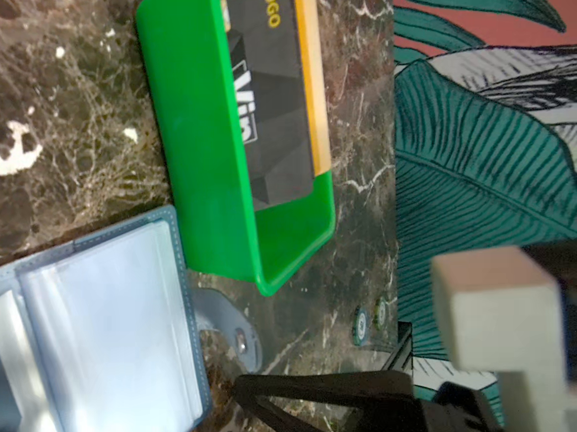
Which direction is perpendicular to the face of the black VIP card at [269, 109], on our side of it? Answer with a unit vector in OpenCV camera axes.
[0.44, 0.10, -0.89]
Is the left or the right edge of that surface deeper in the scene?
Right
